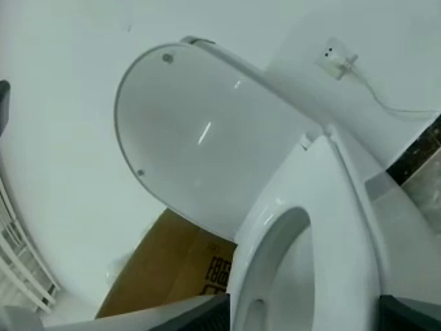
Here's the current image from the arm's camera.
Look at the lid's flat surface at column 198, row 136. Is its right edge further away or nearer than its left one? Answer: nearer
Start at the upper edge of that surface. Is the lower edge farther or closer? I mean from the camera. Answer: farther
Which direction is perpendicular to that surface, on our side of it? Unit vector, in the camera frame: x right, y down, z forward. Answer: x=-0.45, y=0.40, z=-0.80
